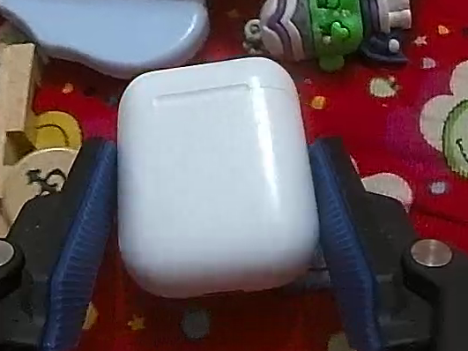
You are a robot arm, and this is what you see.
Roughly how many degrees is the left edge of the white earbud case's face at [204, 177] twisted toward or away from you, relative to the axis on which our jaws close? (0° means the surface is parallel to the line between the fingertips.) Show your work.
Normal (right, down, forward): [-0.14, -0.34, -0.93]
Line between the fingertips: [1.00, 0.00, 0.03]
Result: Away by 10°.
